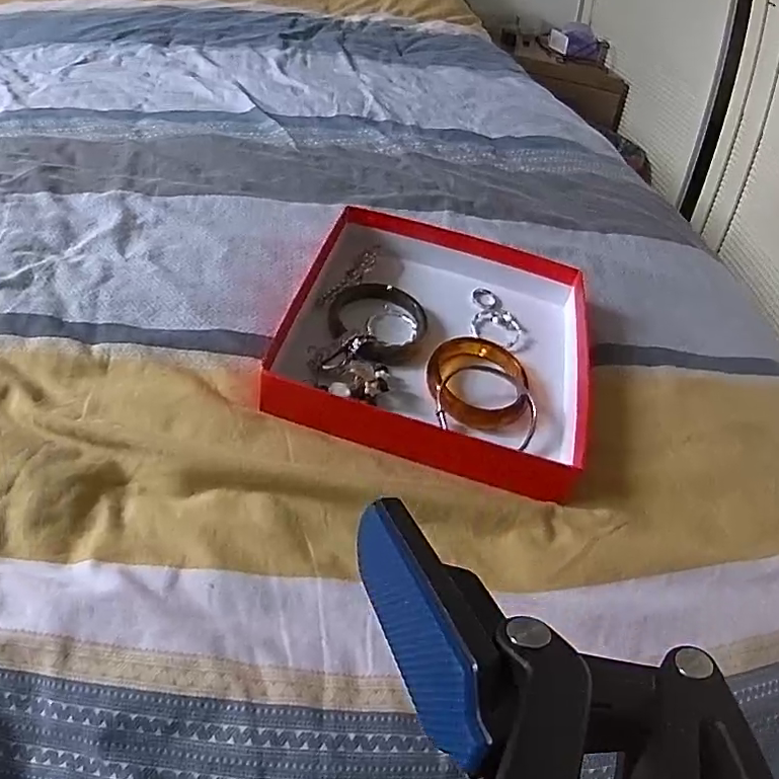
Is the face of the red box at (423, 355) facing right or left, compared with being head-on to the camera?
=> right
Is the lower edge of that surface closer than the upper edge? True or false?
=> true
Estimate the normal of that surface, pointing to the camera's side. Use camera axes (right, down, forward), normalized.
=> (0.22, -0.67, -0.71)
